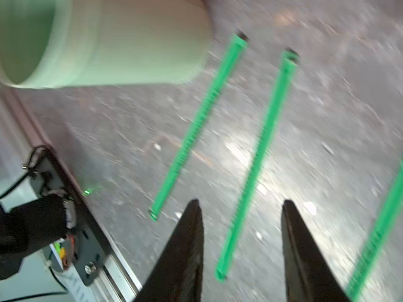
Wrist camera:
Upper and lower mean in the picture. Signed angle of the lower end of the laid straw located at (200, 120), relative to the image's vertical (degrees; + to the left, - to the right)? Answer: 26
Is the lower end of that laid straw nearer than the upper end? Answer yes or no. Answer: no
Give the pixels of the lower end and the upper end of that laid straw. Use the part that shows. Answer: (150, 218) and (241, 36)
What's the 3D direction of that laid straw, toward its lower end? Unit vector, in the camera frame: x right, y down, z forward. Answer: x=-0.42, y=0.76, z=0.49
